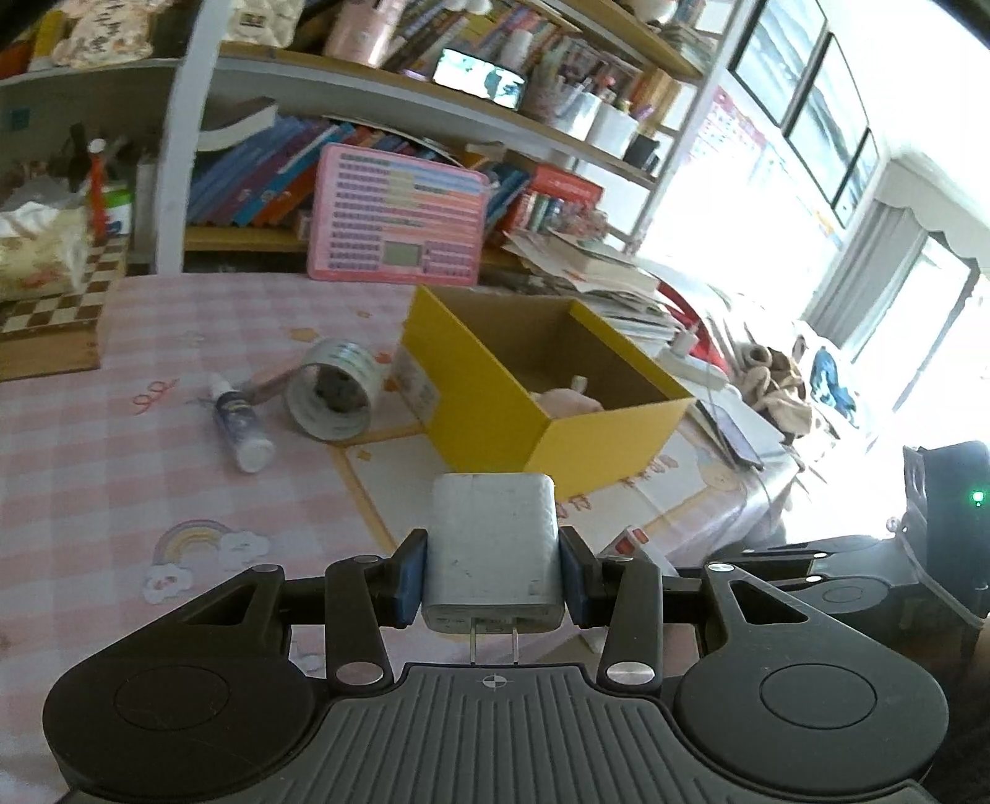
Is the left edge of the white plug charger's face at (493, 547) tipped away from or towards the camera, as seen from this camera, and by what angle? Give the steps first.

Normal (right, down, forward): (-0.07, -0.74, -0.67)
Result: Away by 5°

